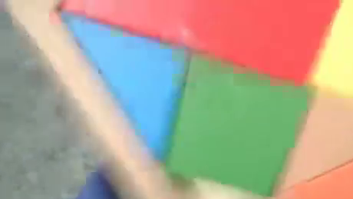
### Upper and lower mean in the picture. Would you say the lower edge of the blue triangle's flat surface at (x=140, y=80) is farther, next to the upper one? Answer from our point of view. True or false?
True

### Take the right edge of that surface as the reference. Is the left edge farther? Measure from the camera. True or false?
True

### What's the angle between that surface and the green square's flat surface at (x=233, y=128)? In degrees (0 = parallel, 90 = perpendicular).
2 degrees

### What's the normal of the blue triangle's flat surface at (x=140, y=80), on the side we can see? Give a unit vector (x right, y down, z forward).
(-0.22, 0.24, -0.95)

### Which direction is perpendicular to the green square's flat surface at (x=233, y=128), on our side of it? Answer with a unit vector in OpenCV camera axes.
(-0.19, 0.25, -0.95)

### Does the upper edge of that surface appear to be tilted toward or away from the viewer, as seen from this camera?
Toward

